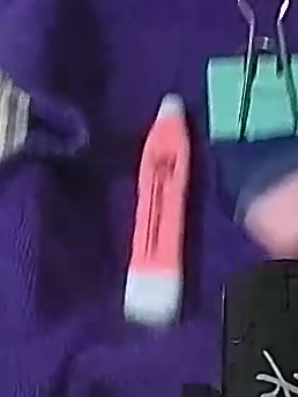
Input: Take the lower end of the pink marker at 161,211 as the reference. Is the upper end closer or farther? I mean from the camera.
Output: farther
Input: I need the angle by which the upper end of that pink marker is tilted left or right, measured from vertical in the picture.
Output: right by 6 deg
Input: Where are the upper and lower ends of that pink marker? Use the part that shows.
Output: 174,96 and 149,326
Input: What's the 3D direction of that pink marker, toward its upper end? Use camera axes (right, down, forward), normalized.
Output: [0.10, -0.77, 0.63]
